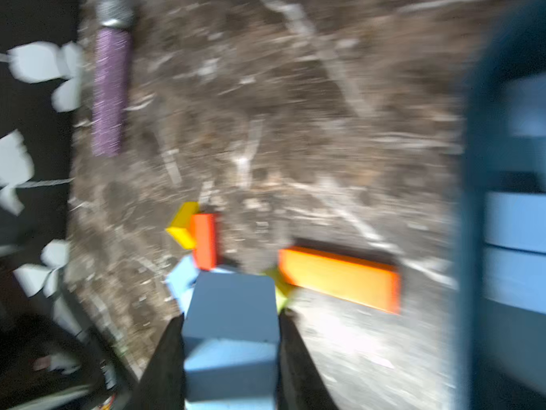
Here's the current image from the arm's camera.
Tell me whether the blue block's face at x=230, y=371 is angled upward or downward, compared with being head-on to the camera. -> downward
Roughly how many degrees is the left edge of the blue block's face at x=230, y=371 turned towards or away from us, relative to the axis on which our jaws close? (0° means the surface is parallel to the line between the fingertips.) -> 3 degrees away from us
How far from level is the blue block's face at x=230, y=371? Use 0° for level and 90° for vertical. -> 38 degrees
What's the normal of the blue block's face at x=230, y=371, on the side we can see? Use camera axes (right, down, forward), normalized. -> [0.11, 0.19, -0.98]
